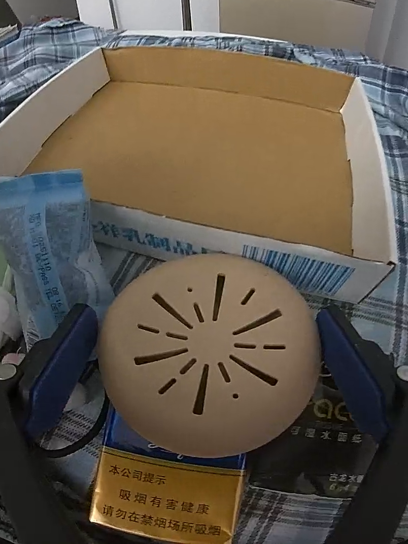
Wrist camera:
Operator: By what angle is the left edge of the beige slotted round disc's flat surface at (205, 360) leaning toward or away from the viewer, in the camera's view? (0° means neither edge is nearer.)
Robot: 0 degrees
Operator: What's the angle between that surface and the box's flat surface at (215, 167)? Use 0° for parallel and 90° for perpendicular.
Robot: 4 degrees
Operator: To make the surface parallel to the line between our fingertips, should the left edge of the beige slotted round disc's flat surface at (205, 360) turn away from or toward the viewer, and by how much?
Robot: turn it toward the viewer by 1 degree
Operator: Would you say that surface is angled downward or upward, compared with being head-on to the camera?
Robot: upward
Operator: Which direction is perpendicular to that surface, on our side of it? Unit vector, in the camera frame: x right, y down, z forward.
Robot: [-0.01, -0.53, -0.85]
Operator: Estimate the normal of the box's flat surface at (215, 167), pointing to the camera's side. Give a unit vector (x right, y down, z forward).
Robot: [-0.01, -0.46, -0.89]
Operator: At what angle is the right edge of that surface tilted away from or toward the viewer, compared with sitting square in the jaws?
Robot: toward the viewer by 1 degree
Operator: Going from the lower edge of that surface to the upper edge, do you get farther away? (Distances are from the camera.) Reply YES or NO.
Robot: YES
